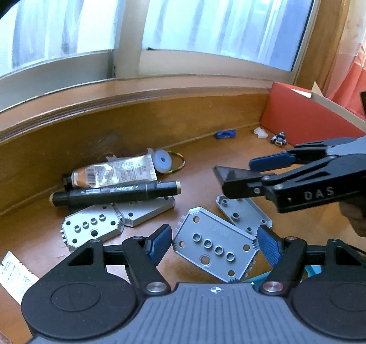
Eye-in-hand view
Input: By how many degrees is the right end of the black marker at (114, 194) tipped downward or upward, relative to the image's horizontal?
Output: 6° up.
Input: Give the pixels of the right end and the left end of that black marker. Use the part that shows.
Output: (180, 187) and (49, 201)
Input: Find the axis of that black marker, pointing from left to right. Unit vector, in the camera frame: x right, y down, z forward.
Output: (0.98, -0.09, 0.19)
